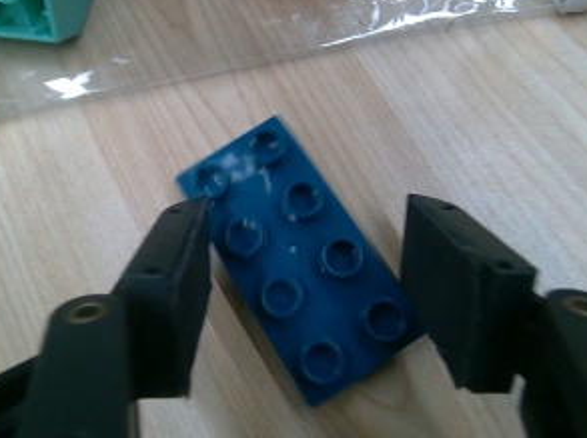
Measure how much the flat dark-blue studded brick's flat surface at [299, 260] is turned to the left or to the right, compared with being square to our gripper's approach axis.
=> left by 6°
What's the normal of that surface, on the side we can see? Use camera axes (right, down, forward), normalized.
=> (-0.03, -0.23, -0.97)
